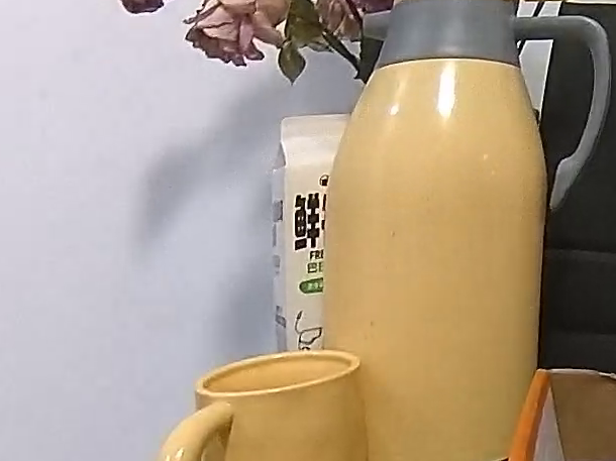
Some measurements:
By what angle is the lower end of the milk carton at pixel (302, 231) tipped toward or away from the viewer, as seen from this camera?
toward by 1°

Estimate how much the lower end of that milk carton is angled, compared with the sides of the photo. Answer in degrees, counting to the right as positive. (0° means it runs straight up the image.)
-3

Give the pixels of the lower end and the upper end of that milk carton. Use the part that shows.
(300, 349) and (310, 115)

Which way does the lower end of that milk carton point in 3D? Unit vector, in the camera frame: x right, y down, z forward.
[0.02, 1.00, -0.01]

